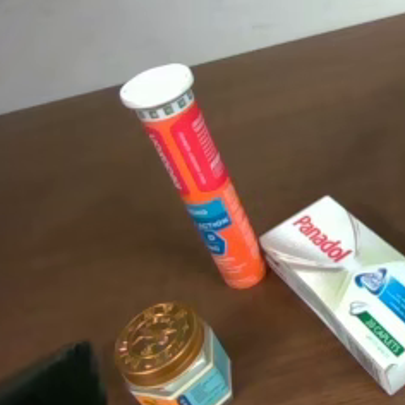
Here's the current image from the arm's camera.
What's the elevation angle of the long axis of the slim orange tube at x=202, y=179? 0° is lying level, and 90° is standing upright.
87°

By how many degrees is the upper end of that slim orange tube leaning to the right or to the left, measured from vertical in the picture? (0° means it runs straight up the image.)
Left by 27°

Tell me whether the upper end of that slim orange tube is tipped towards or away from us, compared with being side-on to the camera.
Towards

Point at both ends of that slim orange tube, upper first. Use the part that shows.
x=147, y=70 and x=255, y=283

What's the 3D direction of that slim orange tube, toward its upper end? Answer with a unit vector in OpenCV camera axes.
(-0.36, -0.71, -0.60)

